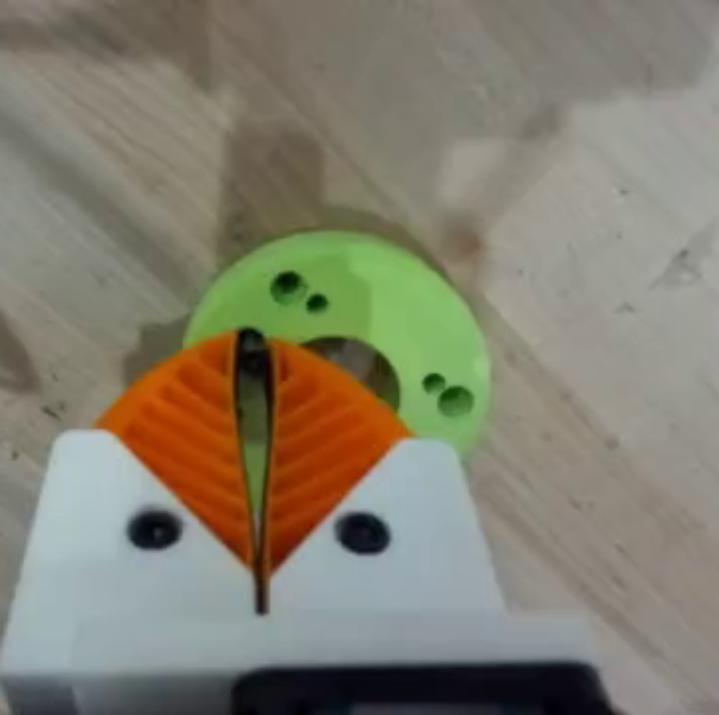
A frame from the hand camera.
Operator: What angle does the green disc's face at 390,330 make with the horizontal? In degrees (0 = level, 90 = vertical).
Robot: 5°
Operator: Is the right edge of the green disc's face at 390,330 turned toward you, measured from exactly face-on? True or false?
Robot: false
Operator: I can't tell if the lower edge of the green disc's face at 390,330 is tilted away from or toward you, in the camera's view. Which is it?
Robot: away from me
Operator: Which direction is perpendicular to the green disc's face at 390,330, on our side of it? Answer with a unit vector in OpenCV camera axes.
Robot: (0.19, 0.31, -0.93)
